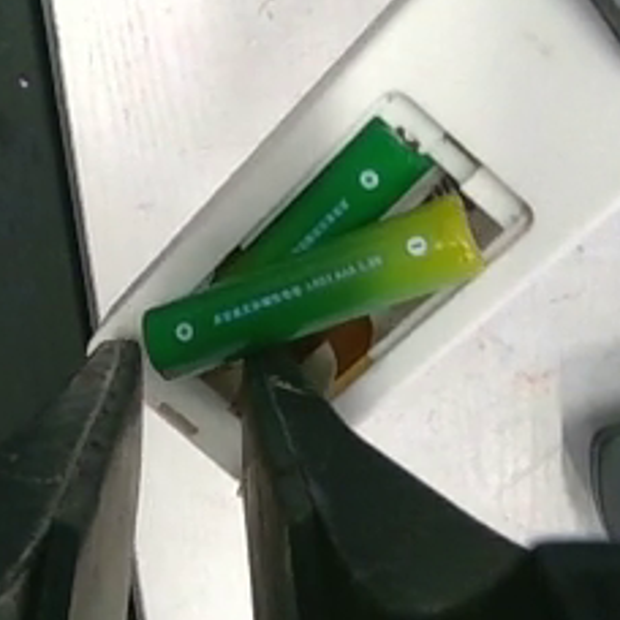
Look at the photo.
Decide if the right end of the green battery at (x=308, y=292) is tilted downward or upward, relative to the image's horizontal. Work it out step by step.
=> Ends: right (x=472, y=233); left (x=146, y=349)
Result: up
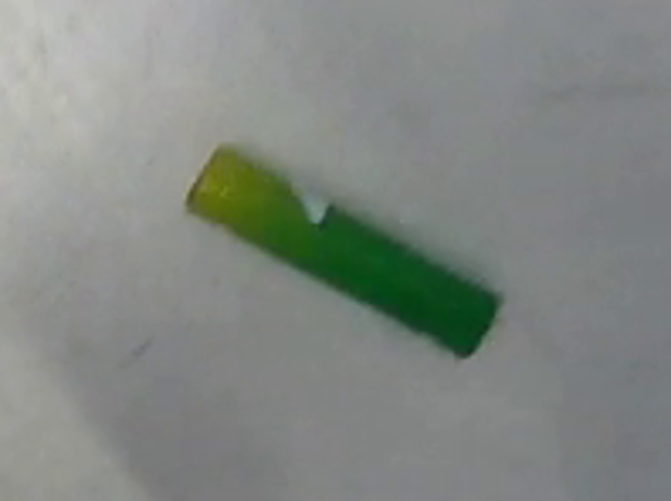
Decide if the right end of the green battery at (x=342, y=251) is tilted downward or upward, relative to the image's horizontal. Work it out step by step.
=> Ends: right (x=488, y=331); left (x=199, y=173)
Result: down
